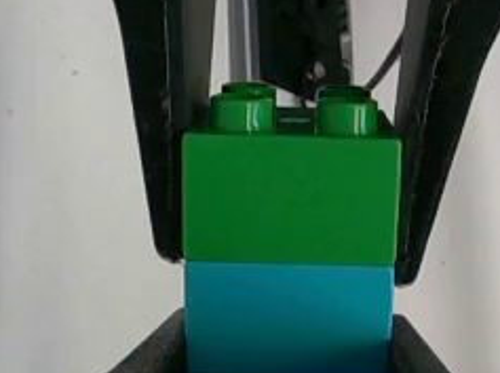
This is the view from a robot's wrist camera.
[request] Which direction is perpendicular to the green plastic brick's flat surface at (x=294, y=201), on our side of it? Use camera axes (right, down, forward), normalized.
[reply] x=-0.07, y=0.25, z=-0.97
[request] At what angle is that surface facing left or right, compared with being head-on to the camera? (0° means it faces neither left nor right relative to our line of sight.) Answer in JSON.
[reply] {"direction": "left", "degrees": 1}
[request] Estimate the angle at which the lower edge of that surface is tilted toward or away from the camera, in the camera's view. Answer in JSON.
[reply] {"direction": "away", "degrees": 15}
